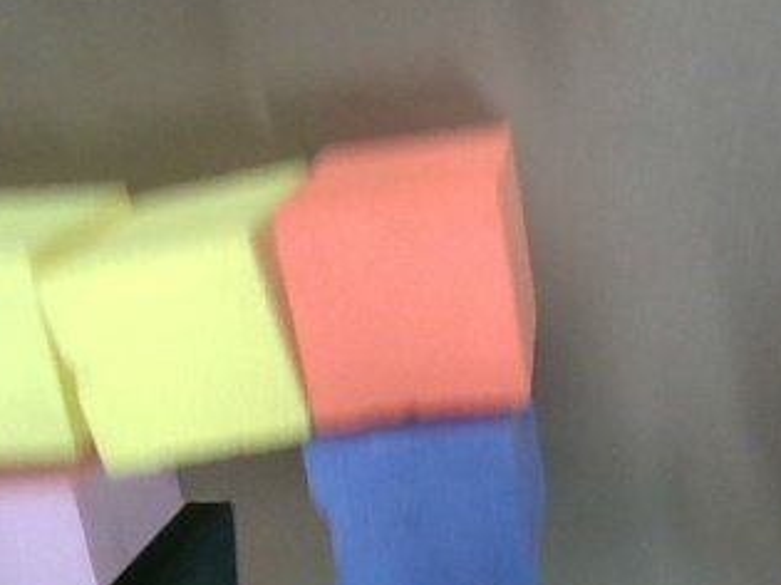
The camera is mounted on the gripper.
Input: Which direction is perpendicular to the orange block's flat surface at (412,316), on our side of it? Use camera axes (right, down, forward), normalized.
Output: (-0.18, 0.36, -0.92)
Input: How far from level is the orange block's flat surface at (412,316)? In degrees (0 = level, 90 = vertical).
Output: 1 degree
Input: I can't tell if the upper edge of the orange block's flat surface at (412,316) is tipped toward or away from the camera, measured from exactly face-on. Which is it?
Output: Toward the camera
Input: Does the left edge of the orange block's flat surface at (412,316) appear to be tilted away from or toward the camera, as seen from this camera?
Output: Away from the camera
